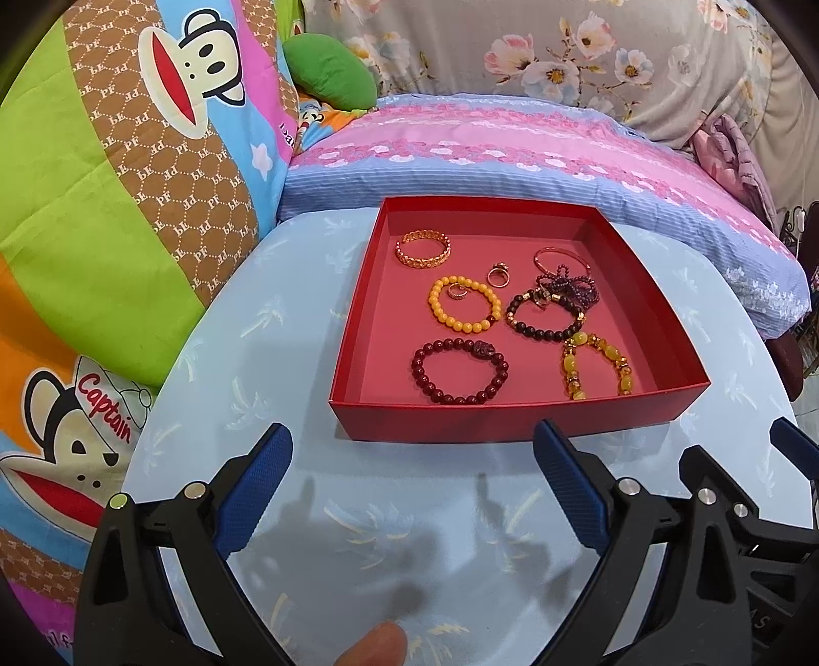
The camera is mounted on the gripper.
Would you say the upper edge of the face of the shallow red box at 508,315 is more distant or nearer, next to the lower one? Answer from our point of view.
more distant
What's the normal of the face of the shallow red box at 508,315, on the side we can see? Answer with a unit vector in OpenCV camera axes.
(-0.06, -0.66, -0.75)
